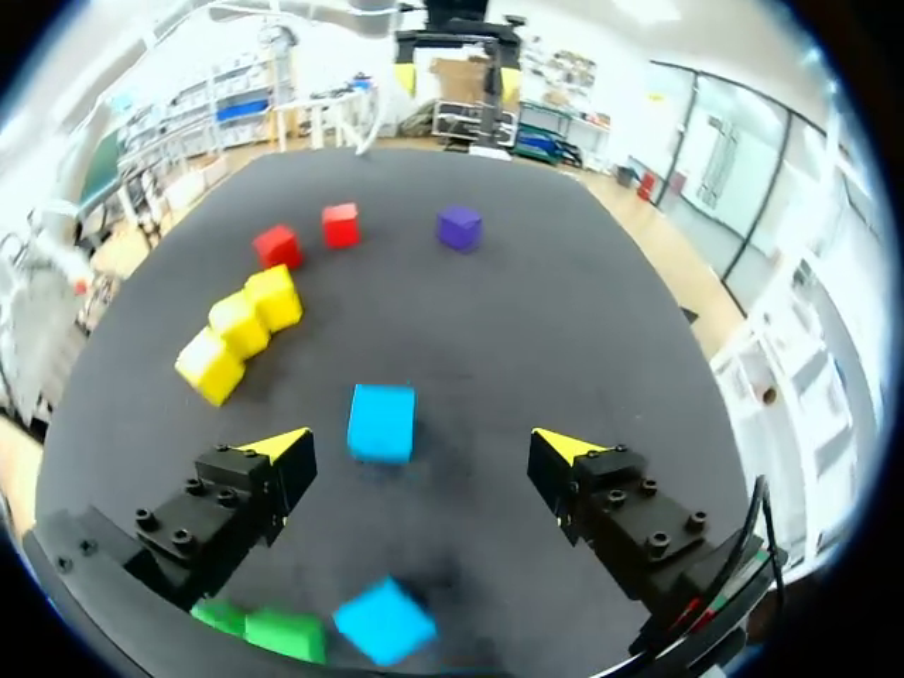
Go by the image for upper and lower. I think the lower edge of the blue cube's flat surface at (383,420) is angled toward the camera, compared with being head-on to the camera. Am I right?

Yes

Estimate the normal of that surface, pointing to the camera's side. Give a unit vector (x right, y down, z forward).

x=0.15, y=-0.60, z=-0.79

